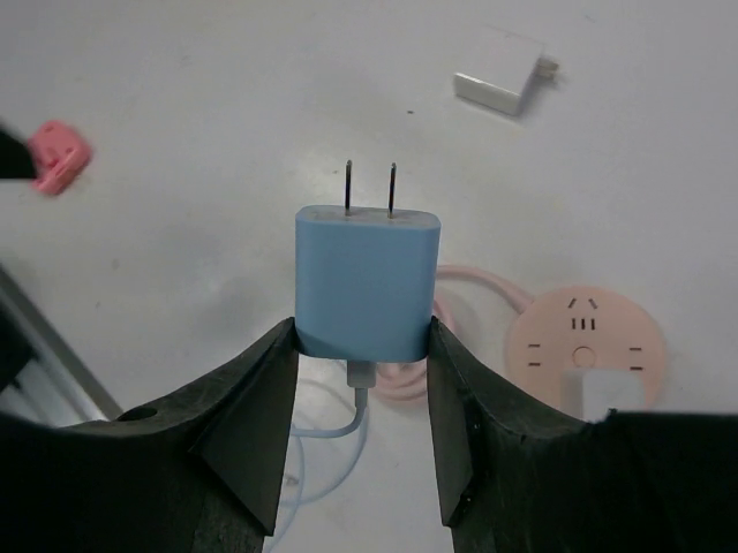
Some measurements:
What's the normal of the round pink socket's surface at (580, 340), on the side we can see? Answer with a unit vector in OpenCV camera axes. [-0.19, -0.17, -0.97]
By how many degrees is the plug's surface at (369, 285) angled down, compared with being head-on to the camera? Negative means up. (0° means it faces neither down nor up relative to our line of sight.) 16
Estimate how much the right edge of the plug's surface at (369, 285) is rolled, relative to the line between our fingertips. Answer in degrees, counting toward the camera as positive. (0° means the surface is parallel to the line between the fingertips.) -4
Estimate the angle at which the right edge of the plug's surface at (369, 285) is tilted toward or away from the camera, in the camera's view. 2° away
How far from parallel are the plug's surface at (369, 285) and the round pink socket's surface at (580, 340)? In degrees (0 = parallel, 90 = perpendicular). 28°
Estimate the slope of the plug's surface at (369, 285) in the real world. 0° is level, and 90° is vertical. 28°
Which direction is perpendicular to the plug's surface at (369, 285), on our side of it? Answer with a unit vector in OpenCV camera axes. [0.03, 0.25, -0.97]
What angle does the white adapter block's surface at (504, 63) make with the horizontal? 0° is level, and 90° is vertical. 3°
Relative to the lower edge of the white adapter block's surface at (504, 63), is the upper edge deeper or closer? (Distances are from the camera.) deeper
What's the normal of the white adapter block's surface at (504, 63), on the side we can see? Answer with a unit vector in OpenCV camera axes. [-0.15, -0.20, -0.97]
